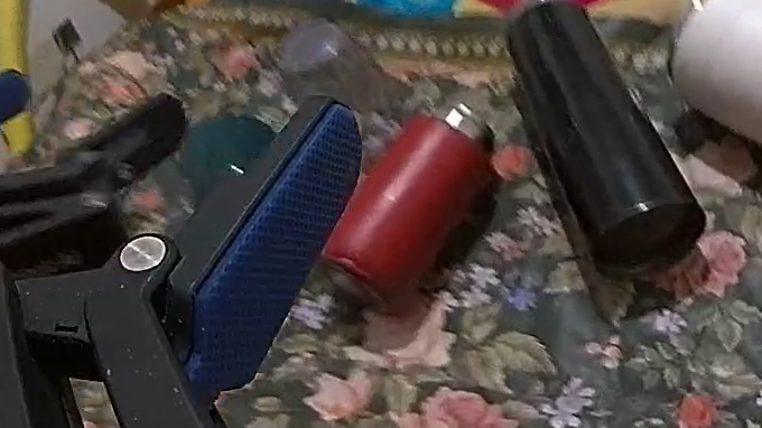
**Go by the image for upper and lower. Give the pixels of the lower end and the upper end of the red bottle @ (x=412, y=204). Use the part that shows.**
(x=353, y=295) and (x=472, y=112)

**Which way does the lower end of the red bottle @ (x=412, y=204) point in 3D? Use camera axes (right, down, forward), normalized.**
(-0.54, 0.78, -0.32)

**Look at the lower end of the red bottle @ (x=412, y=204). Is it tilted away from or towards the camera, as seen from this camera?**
Towards

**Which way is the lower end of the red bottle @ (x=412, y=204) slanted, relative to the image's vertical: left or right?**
Left

